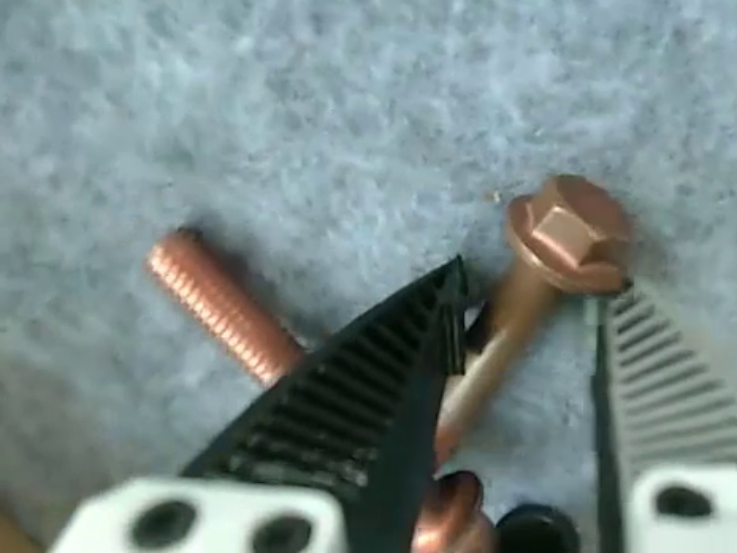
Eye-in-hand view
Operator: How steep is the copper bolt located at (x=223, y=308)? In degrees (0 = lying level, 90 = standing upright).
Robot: 16°
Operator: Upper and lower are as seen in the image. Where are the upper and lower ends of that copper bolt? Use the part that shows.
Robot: (x=159, y=242) and (x=286, y=372)
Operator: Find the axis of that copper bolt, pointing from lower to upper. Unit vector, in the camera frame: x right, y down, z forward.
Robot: [-0.68, -0.73, -0.06]
